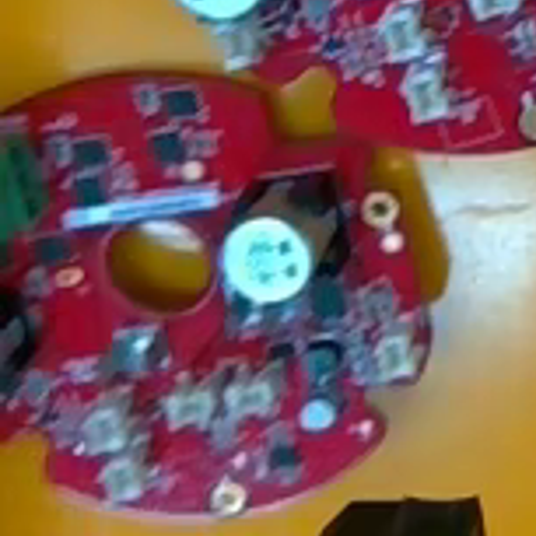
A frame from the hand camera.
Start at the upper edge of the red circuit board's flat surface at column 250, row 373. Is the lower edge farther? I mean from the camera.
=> yes
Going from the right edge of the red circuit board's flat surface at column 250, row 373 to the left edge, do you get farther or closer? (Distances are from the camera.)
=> farther
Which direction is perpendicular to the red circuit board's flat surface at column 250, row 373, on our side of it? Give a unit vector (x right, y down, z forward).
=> (-0.31, 0.45, -0.84)
